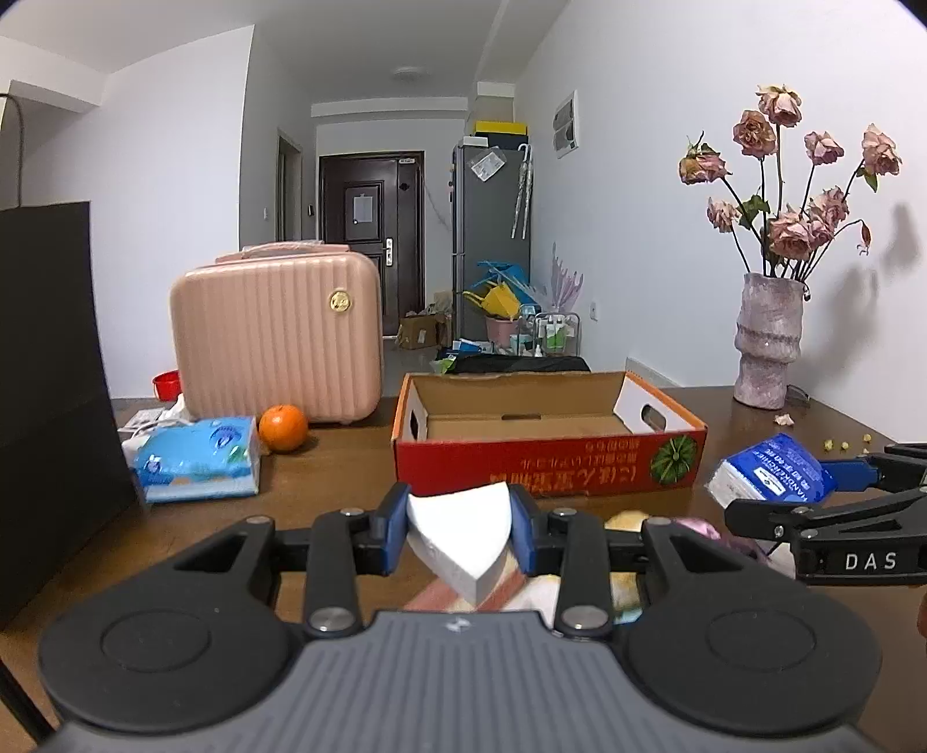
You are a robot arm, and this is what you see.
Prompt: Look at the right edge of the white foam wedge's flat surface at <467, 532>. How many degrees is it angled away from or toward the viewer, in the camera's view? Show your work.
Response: Normal (right, down, forward): x=-0.01, y=-0.79, z=-0.61
Result: 0°.

